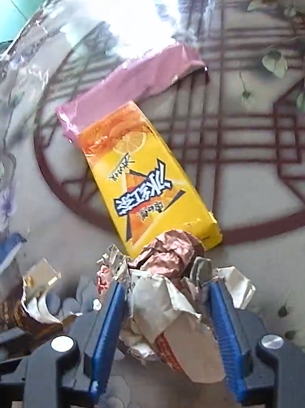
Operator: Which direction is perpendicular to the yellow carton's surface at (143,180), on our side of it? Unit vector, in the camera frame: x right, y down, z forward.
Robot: (-0.34, -0.40, -0.85)
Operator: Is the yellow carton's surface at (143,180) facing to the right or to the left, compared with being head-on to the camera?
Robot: left
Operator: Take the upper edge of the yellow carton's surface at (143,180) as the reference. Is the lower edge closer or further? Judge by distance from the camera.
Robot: closer
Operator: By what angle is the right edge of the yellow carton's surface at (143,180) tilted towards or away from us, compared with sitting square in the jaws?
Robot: towards by 17 degrees
